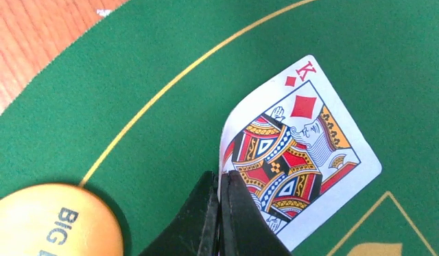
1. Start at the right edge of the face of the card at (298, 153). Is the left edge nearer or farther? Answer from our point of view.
Nearer
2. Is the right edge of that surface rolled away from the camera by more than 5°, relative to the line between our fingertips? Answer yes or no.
Yes
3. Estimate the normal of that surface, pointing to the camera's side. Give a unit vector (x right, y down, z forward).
[0.23, 0.02, -0.97]
